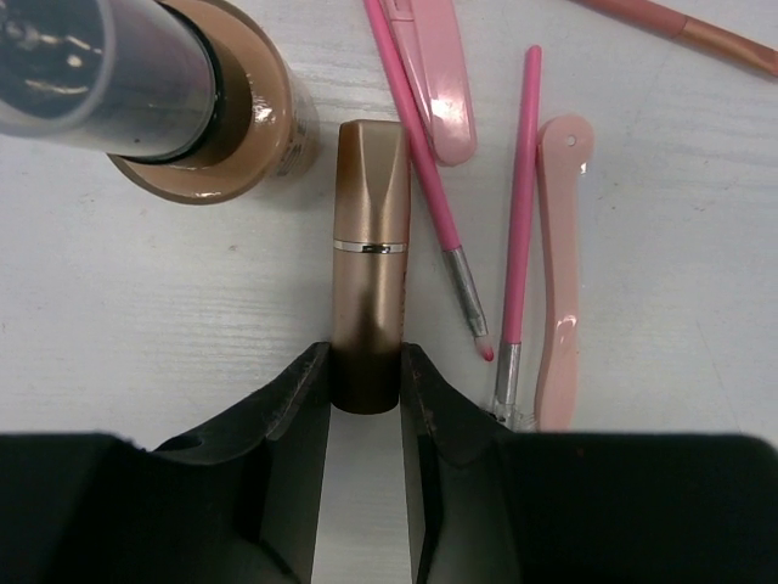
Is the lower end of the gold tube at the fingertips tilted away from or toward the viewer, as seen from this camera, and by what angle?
Away by 13 degrees
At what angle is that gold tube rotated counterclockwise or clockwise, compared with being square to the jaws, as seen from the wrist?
CW by 6 degrees
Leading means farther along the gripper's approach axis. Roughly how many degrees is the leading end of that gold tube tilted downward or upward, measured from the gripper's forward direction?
Up by 55 degrees
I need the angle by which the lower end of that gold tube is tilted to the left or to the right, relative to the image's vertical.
Left by 4 degrees
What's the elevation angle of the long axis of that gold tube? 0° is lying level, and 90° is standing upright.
2 degrees
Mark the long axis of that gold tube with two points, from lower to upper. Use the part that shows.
<360, 413> and <383, 121>
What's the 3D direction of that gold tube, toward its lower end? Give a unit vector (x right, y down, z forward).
(-0.09, 0.97, 0.24)
